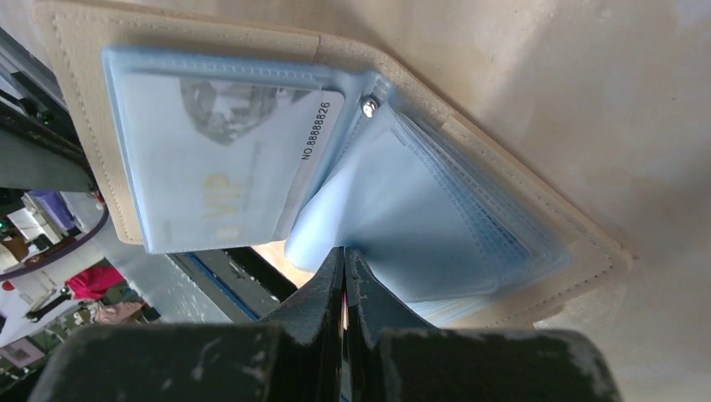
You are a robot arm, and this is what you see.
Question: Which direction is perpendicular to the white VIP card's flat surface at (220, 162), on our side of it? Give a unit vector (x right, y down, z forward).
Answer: (0.26, 0.81, -0.53)

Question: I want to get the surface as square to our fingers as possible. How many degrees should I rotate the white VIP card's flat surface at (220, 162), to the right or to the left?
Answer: Turn it 15° left.

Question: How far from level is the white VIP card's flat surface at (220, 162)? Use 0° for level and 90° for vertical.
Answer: 55°.

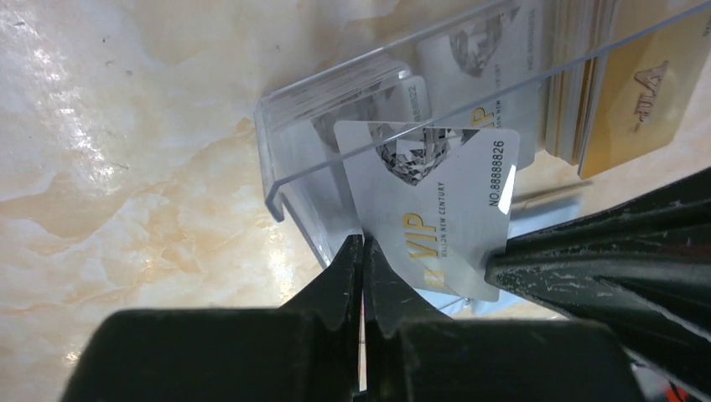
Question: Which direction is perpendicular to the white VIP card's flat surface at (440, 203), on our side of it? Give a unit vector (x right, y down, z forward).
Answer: (-0.31, 0.60, -0.74)

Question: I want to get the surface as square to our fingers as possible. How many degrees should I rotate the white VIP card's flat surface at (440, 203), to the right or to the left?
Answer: Turn it 18° right.

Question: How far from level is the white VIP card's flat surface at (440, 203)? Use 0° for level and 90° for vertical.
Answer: 35°.

